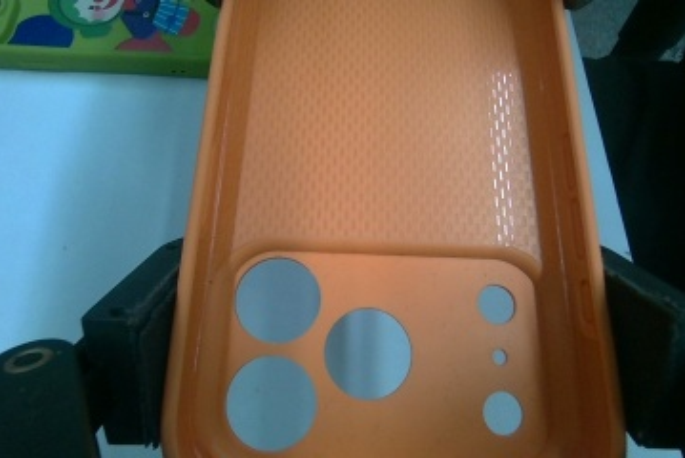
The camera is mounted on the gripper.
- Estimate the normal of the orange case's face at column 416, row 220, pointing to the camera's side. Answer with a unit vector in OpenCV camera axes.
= (0.04, -0.30, -0.95)
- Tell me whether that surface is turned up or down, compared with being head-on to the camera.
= Up.
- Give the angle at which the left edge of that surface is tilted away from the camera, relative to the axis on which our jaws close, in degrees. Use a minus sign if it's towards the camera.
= -2
